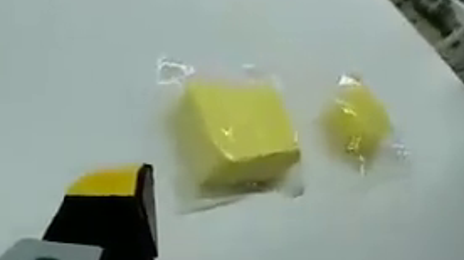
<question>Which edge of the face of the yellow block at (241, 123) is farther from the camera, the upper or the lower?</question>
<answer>Upper.</answer>
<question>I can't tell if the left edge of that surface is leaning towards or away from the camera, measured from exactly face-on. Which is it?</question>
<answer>Towards.</answer>
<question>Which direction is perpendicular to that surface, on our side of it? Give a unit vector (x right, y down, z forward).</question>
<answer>x=0.42, y=-0.57, z=-0.70</answer>
